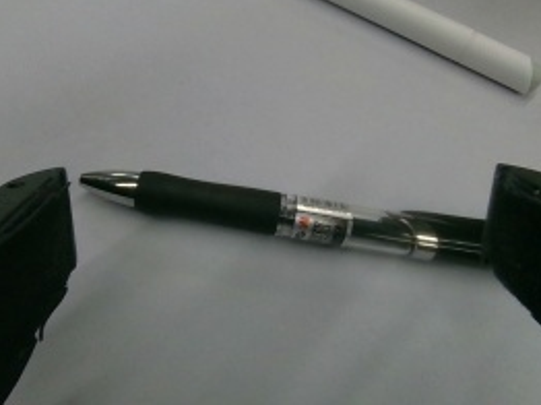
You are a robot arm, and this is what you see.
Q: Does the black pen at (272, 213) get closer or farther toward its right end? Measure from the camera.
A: Farther.
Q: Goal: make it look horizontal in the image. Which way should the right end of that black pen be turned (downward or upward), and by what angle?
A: Turn it 9° upward.
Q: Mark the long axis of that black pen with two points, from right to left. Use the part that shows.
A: (483, 248) and (80, 182)
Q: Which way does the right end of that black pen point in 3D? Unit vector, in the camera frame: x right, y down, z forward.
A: (0.98, 0.16, 0.13)
